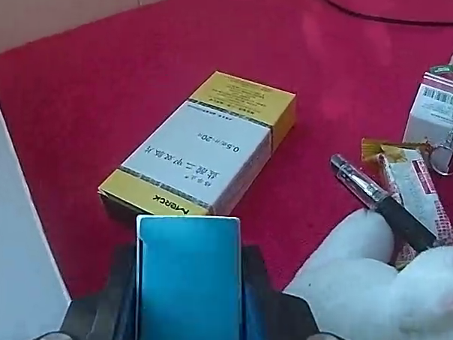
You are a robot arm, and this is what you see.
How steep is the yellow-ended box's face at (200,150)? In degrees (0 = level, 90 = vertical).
1°.
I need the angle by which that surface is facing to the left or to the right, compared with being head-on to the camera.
5° left.
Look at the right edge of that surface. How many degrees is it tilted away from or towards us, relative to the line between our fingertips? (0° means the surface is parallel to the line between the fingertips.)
5° towards.
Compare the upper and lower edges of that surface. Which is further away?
Upper.
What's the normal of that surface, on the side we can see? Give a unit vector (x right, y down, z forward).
x=-0.02, y=-0.70, z=-0.72
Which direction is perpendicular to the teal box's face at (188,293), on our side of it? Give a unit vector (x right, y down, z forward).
x=0.08, y=-0.18, z=-0.98
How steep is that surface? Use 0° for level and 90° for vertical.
35°.
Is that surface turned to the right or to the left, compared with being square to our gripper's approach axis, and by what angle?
1° left.
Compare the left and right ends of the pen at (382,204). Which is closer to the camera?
Right.
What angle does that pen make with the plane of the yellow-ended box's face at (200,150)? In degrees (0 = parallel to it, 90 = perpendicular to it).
2°.
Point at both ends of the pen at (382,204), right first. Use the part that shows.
(434,250) and (329,159)
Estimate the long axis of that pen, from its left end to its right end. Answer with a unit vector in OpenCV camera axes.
x=0.55, y=0.57, z=-0.61
